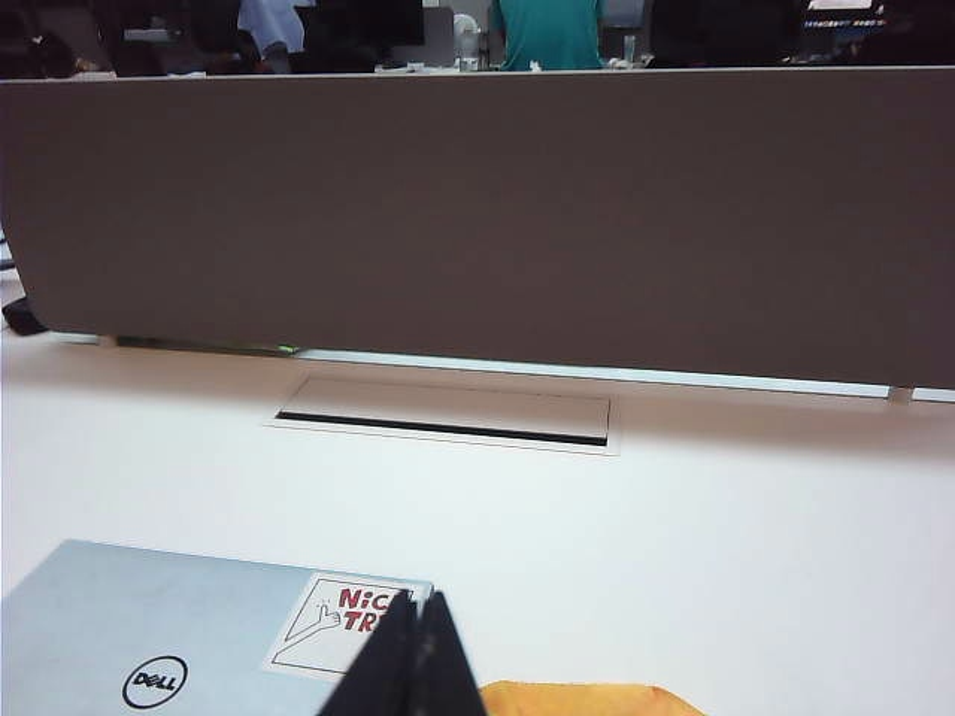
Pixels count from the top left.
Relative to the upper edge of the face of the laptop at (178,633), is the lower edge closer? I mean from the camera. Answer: yes
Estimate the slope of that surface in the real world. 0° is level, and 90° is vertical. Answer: 0 deg
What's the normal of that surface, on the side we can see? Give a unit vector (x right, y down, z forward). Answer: (-0.04, -0.88, -0.47)
